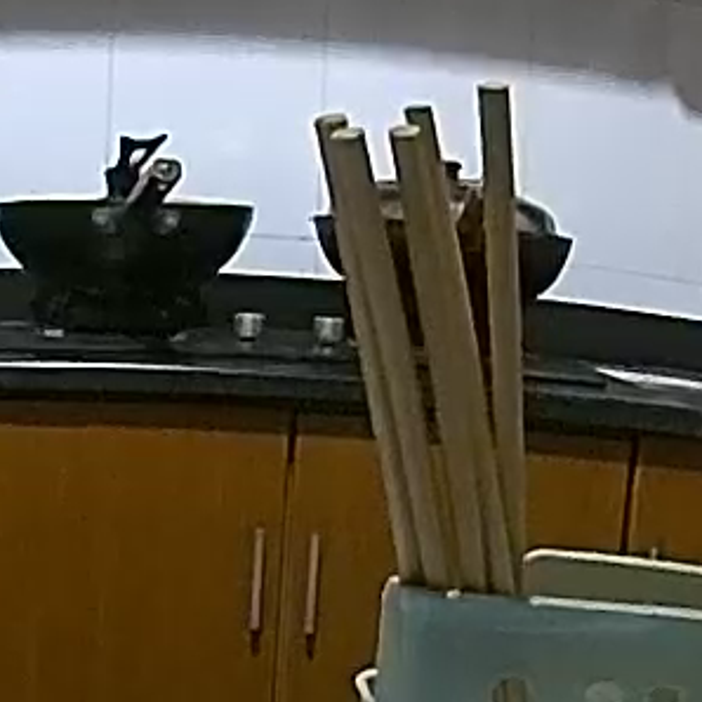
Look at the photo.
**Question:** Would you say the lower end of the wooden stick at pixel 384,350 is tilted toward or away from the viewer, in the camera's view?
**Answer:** away

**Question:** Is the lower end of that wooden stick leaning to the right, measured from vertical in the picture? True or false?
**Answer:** true

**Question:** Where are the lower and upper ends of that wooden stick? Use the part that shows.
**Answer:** 425,588 and 336,115

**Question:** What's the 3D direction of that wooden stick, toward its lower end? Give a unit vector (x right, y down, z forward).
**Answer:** (0.16, 0.89, 0.43)

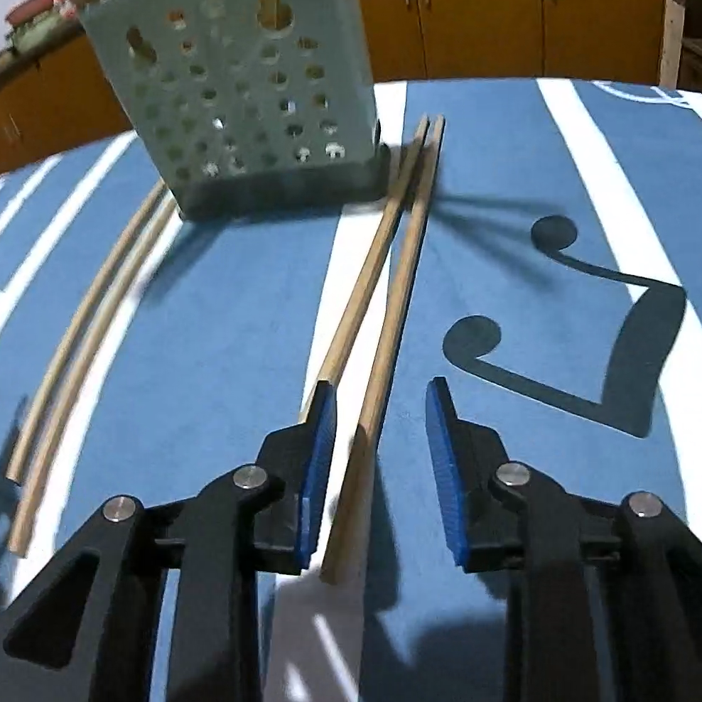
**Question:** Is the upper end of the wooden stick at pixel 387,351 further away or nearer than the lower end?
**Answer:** further away

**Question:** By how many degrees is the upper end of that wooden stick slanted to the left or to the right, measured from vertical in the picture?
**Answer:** right by 13°

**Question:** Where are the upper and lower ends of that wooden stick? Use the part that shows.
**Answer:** 441,116 and 329,583

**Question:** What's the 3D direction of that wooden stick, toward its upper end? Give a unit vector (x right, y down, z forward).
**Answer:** (0.25, -0.84, 0.48)

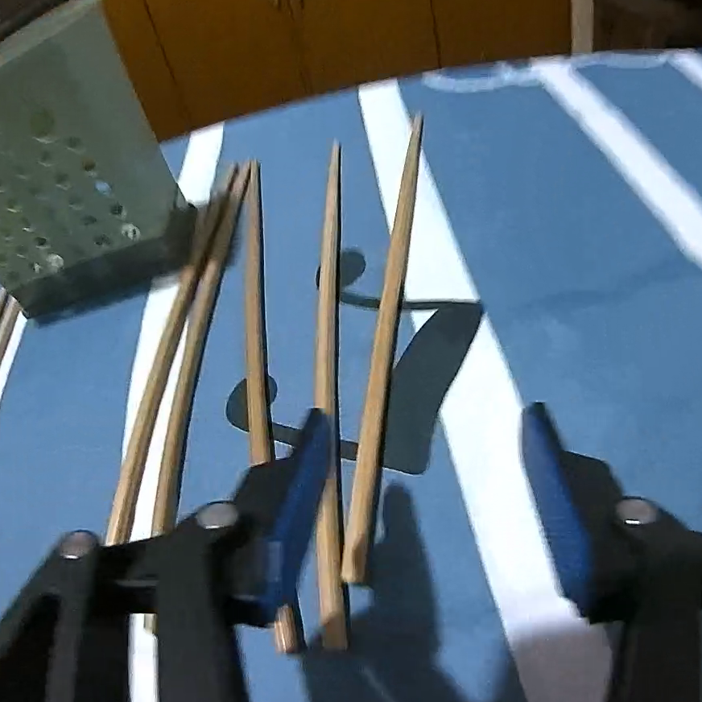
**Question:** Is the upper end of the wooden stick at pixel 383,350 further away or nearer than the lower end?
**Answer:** further away

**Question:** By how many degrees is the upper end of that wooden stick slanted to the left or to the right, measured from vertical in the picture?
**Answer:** right by 8°

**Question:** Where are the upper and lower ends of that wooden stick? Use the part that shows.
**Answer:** 419,115 and 353,583

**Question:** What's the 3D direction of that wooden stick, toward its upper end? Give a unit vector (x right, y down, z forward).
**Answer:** (0.15, -0.81, 0.57)

